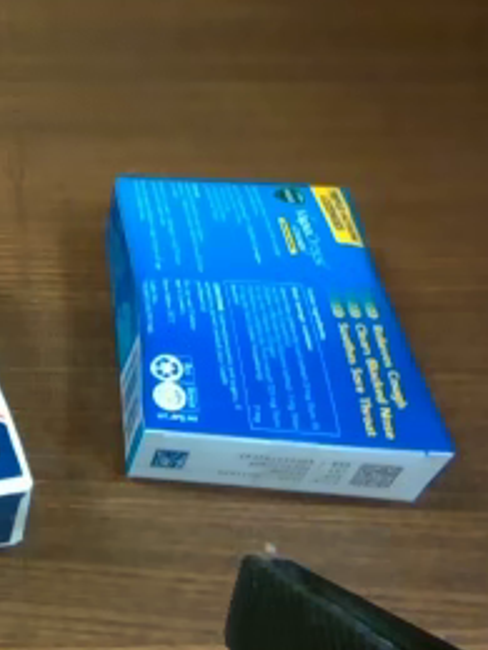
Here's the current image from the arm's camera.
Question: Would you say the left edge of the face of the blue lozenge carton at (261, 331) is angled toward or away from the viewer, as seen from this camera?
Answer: toward

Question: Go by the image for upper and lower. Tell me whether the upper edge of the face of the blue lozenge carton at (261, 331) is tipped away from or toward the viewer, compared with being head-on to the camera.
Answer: away

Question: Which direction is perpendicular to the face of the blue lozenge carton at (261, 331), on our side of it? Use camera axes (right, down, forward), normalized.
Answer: [0.28, -0.64, -0.72]

